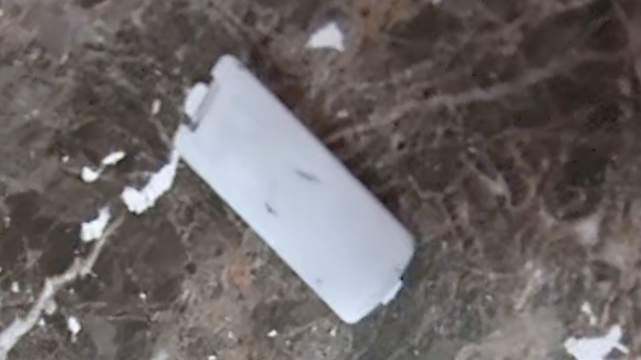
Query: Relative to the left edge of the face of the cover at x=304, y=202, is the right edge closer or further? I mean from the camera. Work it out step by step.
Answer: Normal (right, down, forward): [-0.31, 0.05, -0.95]
Result: closer
